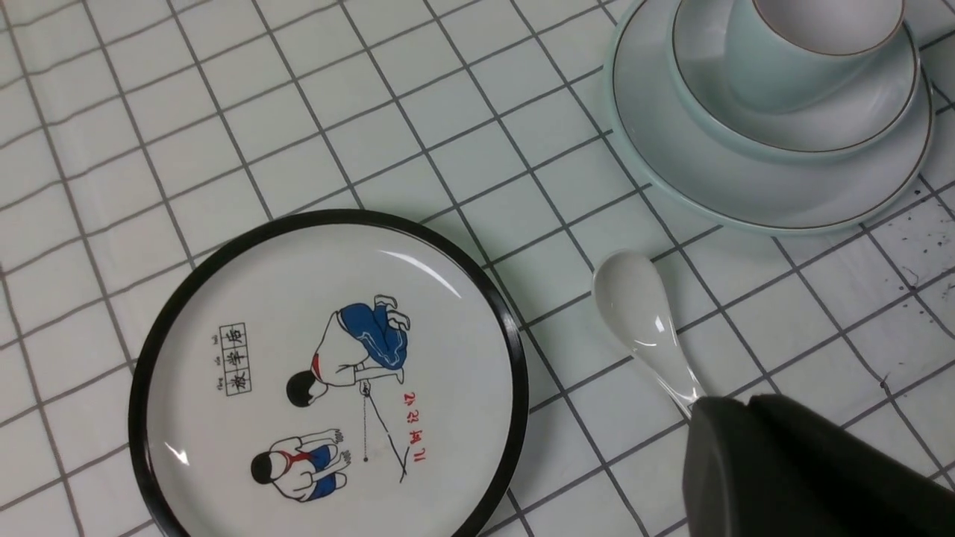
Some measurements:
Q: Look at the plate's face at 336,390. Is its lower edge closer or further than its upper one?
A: closer
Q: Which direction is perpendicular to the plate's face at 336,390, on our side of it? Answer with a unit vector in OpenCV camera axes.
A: [0.00, -0.32, -0.95]
